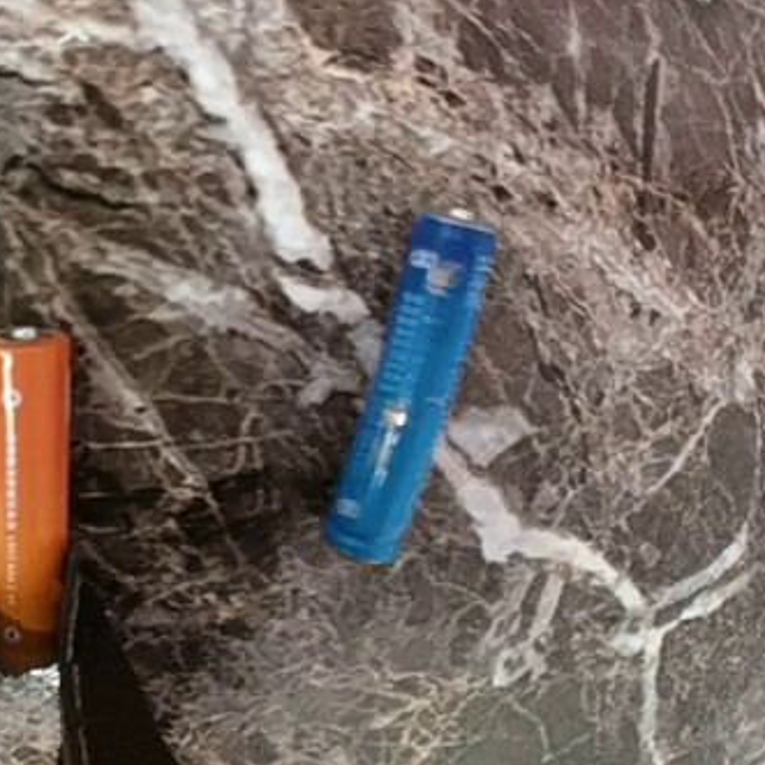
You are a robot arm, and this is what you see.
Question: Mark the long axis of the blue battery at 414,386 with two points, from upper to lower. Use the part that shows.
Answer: 462,212 and 353,556

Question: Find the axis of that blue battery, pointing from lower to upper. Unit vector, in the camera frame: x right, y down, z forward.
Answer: (0.29, -0.94, -0.16)

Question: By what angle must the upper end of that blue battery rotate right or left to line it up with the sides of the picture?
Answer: Turn it left by 18°.

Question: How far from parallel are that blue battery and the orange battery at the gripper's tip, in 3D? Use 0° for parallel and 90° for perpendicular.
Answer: 13°.

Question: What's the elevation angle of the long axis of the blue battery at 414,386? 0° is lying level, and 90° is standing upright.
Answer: 1°.

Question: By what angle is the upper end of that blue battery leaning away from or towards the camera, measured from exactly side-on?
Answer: Towards by 9°.

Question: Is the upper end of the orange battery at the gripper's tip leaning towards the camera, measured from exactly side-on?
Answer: Yep.

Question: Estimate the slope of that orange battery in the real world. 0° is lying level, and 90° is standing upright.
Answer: 5°.

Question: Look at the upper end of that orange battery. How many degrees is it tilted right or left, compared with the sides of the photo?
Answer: Right by 1°.

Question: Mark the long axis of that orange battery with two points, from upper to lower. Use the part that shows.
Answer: 28,329 and 20,671

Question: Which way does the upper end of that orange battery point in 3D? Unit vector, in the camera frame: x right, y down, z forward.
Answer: (0.06, -0.98, -0.20)

